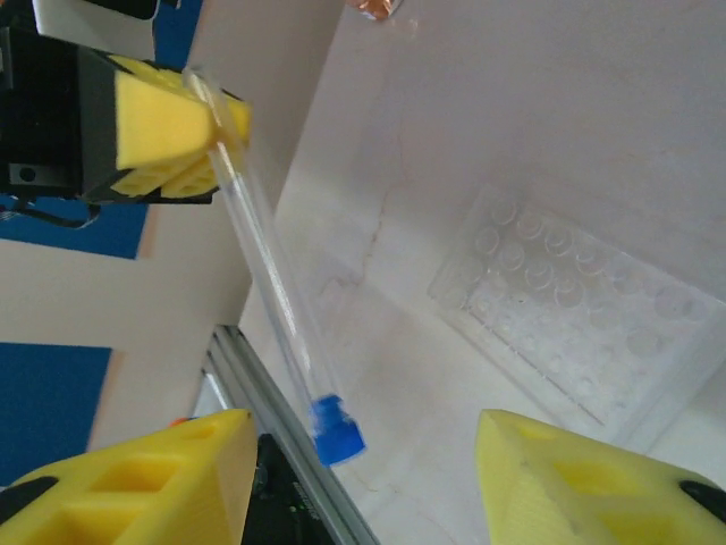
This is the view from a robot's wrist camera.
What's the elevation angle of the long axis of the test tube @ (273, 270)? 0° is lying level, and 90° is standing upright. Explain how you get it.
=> Ends: lower (346, 460); upper (196, 67)
Axis, upper to lower (right, down, forward): x=0.38, y=0.90, z=-0.20
Up: x=-0.78, y=-0.16, z=-0.61
Result: 19 deg.
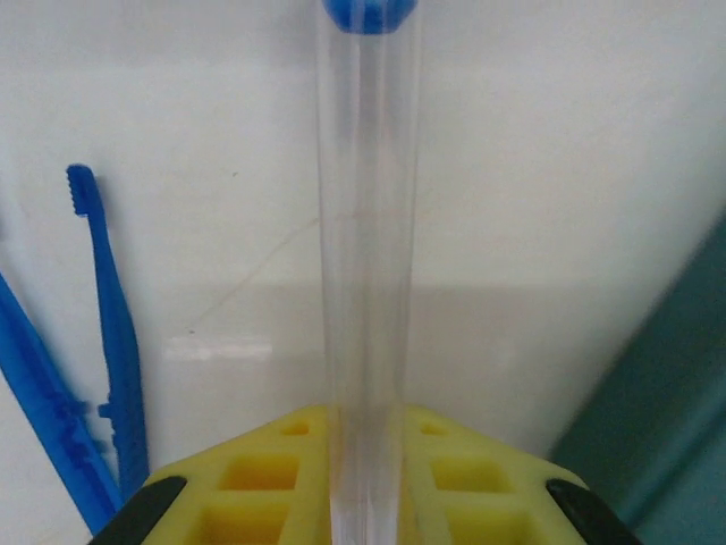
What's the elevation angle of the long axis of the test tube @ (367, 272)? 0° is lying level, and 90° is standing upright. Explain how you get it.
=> Ends: upper (366, 0); lower (367, 544)
Axis, lower to upper (right, down, forward): x=0.00, y=-0.97, z=-0.22
Up: x=-0.05, y=0.26, z=-0.96
Result: 2 deg.
